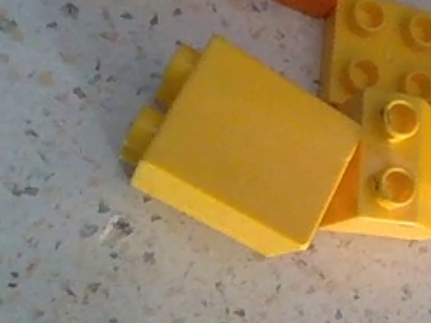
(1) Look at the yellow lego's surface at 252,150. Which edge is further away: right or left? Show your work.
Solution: Normal (right, down, forward): (0.16, -0.17, -0.97)
Result: The right edge.
